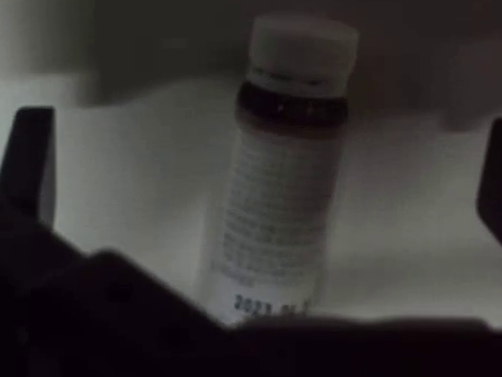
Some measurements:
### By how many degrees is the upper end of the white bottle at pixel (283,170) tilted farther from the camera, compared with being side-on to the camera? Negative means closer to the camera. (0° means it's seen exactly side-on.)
-17

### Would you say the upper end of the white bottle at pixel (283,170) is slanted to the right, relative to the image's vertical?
yes

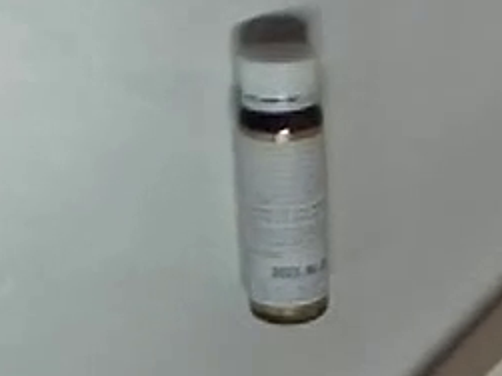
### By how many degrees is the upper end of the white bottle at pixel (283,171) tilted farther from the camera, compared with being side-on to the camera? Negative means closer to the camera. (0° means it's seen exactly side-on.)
-20

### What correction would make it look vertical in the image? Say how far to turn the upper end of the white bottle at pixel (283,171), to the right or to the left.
turn it right by 2°

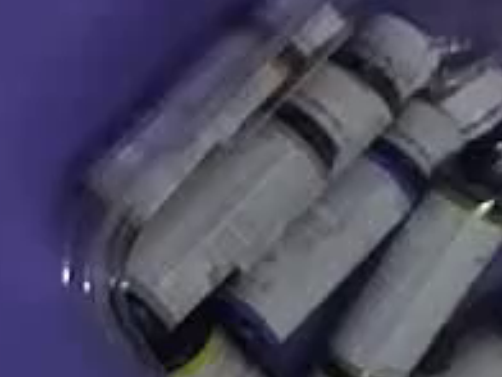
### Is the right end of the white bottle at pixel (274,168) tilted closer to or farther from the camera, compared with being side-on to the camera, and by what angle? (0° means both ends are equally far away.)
farther by 24°

